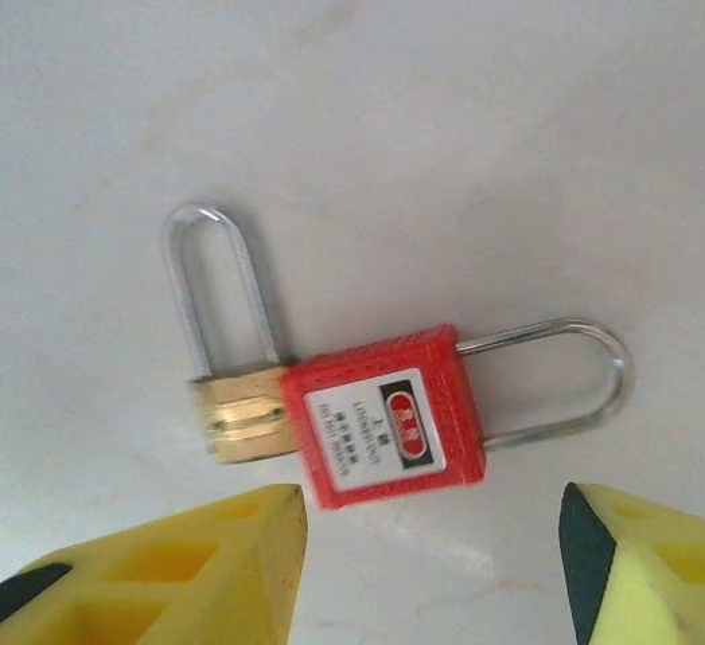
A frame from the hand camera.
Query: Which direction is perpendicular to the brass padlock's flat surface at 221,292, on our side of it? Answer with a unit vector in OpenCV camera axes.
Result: (-0.28, 0.18, -0.94)
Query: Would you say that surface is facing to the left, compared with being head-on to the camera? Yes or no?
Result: Yes
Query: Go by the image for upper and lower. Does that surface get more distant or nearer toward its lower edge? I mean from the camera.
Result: More distant
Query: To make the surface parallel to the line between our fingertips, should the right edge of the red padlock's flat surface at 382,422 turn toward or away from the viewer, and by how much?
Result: Turn it 8 degrees away from the viewer
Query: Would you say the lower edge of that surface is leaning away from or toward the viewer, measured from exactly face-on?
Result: Away
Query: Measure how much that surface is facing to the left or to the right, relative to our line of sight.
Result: 14 degrees left
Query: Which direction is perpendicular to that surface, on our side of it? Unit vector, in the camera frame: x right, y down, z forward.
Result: (-0.28, 0.18, -0.94)
